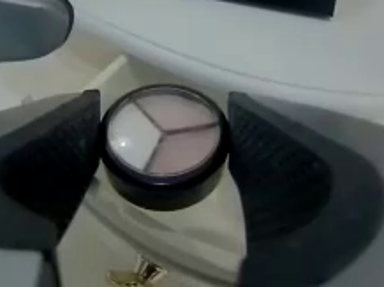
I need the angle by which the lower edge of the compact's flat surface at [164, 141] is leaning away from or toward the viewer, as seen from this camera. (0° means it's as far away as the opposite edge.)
Toward by 8 deg
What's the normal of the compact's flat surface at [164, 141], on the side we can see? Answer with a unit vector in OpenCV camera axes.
(0.04, -0.13, -0.99)
